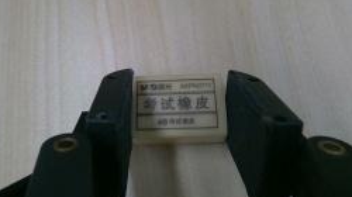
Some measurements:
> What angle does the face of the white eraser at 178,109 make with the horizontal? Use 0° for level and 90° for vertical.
3°
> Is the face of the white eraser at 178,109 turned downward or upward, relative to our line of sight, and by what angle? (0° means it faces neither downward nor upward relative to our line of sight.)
Upward by 11°
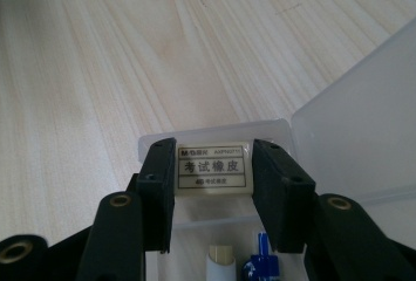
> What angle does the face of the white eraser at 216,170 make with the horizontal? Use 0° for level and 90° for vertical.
9°
